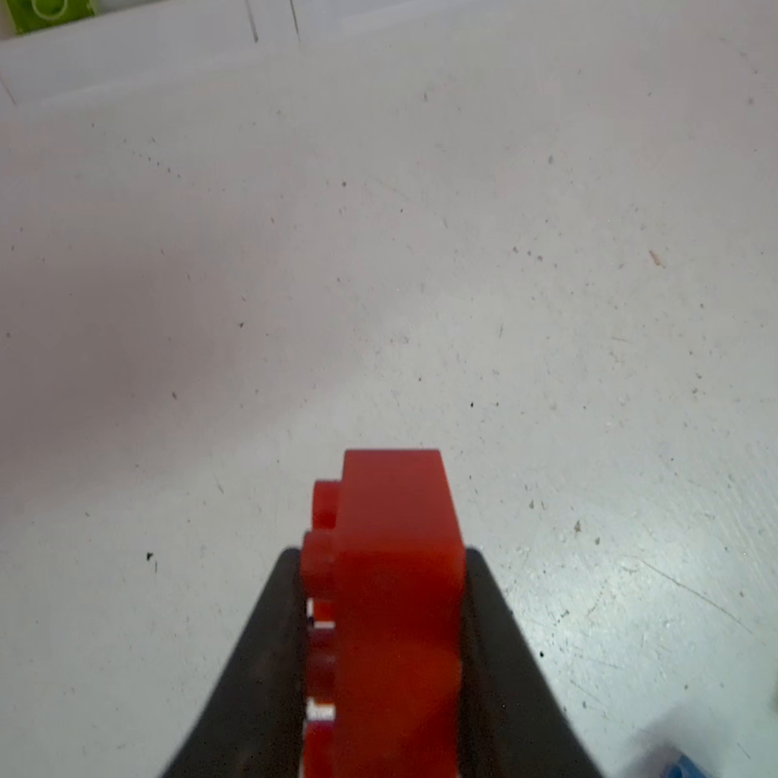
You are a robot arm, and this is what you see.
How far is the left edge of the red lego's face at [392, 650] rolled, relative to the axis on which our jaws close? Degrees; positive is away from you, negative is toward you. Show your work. Normal (right, down, forward): [0.03, 0.17, -0.98]
Line between the fingertips: [1.00, -0.01, 0.03]
Result: 0
